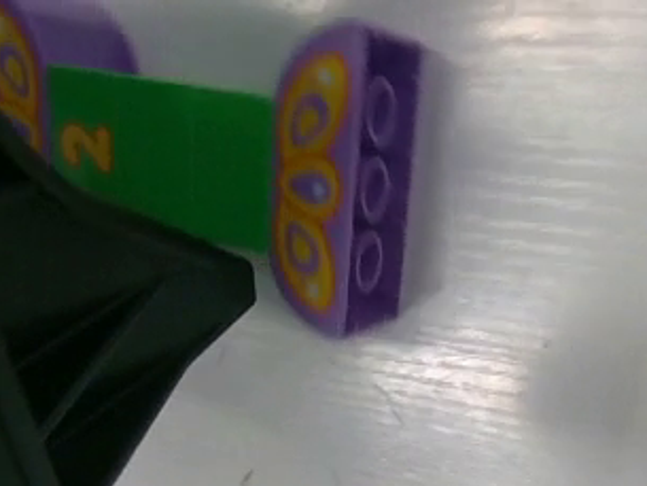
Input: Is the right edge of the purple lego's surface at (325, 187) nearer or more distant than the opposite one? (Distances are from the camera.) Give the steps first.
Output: Normal (right, down, forward): (-0.52, 0.06, -0.85)
Result: Nearer.
